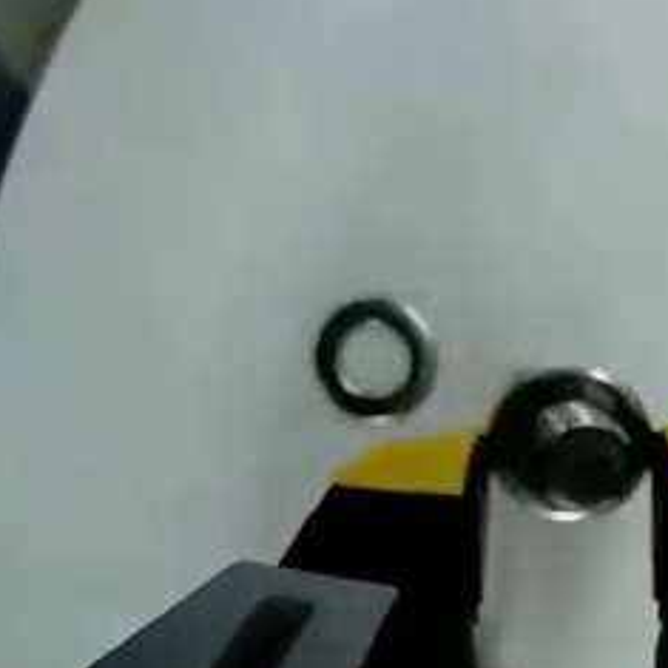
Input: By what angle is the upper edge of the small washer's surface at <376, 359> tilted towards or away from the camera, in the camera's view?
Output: 3° towards the camera
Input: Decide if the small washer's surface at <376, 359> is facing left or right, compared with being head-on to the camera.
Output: left
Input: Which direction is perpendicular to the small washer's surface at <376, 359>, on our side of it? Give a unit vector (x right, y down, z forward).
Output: [-0.25, 0.00, -0.97]
